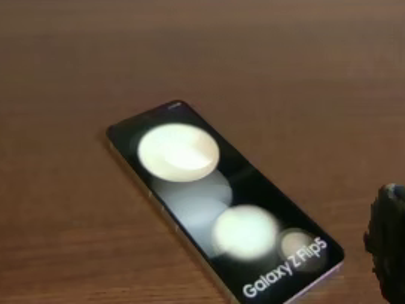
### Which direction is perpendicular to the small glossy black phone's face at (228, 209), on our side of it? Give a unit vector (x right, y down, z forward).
x=0.06, y=-0.72, z=-0.69

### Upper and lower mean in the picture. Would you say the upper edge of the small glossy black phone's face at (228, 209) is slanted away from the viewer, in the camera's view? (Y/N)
Y

